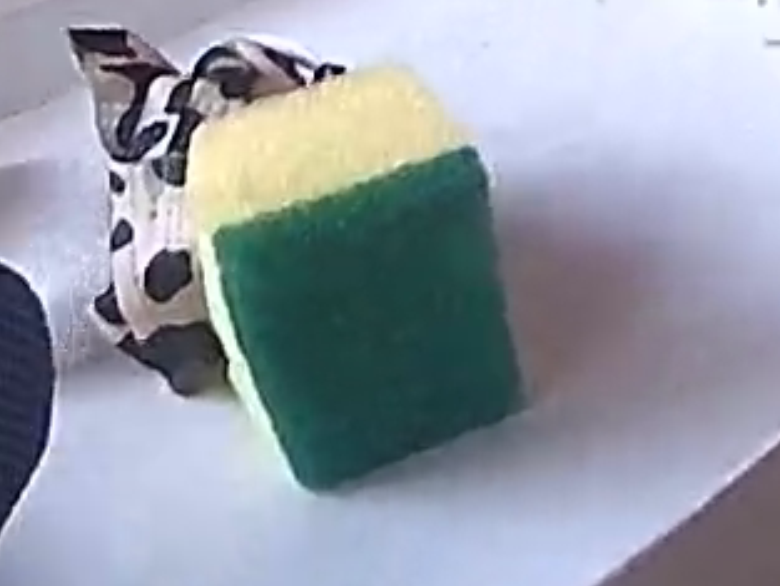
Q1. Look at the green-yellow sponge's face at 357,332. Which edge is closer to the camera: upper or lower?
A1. Upper.

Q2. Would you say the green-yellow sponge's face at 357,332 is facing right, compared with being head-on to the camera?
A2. Yep.

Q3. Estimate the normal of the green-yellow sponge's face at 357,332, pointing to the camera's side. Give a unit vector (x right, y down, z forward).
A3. [0.30, 0.62, -0.73]

